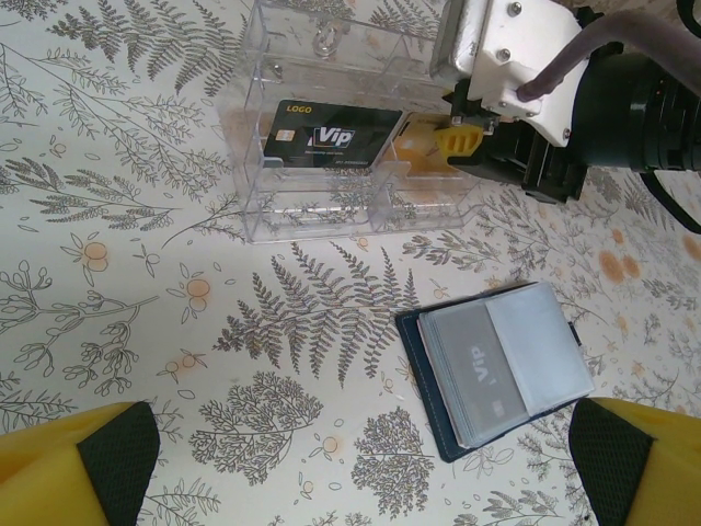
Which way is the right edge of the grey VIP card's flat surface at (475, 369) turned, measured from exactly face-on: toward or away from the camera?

away

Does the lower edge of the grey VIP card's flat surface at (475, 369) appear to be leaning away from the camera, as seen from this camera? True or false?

false

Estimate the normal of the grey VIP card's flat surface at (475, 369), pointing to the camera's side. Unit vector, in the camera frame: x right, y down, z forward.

(0.44, -0.38, -0.82)

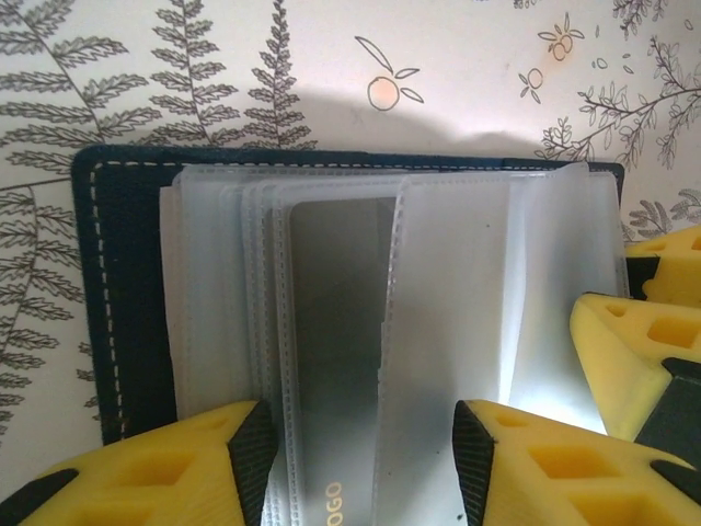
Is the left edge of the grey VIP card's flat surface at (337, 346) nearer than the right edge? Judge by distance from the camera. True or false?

true

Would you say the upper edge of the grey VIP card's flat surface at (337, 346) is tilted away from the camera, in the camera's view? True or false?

false

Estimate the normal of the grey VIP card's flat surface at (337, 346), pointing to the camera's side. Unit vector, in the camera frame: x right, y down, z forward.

(0.45, 0.15, -0.88)

